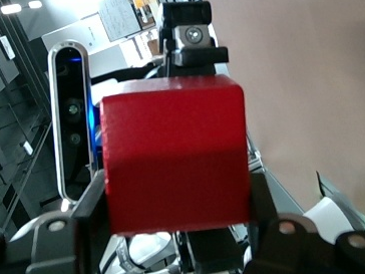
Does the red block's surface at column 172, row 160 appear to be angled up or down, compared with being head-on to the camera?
down
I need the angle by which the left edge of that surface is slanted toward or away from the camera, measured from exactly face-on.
away by 2 degrees
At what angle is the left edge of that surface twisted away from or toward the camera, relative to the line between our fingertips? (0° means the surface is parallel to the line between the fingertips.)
toward by 3 degrees
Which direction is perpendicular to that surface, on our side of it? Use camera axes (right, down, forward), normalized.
x=-0.01, y=0.24, z=-0.97
